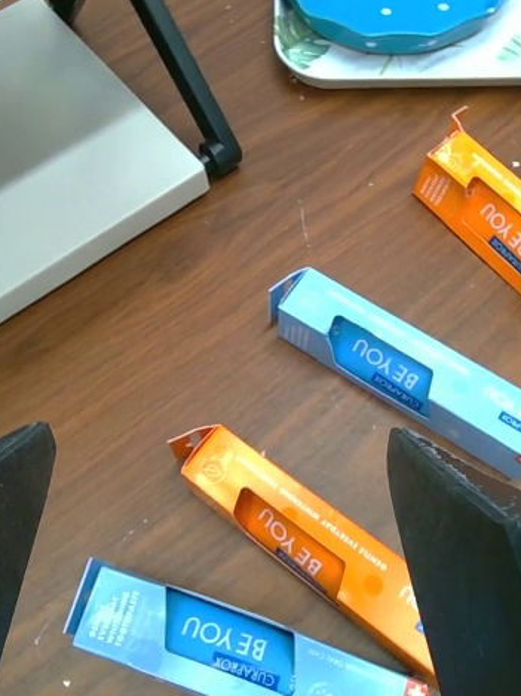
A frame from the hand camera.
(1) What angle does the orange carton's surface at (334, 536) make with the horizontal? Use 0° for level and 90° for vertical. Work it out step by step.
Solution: Normal (right, down, forward): [-0.04, -0.39, -0.92]
Up: [-0.04, -0.40, -0.91]
Result: 1 deg
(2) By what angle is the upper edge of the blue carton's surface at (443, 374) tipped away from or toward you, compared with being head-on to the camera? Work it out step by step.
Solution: Normal (right, down, forward): [-0.04, -0.40, -0.92]
Result: Away from me by 22 deg
